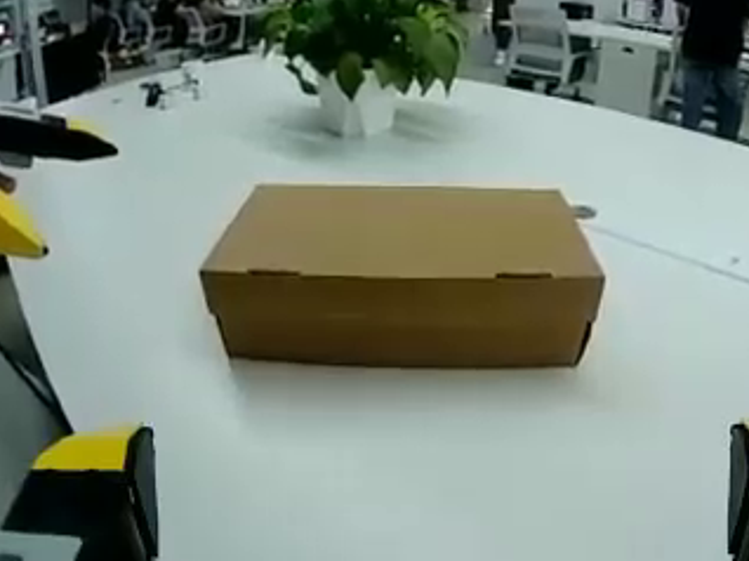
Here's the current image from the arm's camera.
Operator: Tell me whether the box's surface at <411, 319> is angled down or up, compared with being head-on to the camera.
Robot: down
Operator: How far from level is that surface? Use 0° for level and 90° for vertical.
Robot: 88 deg
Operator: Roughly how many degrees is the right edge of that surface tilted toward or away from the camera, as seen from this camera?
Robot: 3 deg toward
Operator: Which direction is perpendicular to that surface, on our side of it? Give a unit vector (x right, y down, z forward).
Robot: x=-0.10, y=0.60, z=-0.80
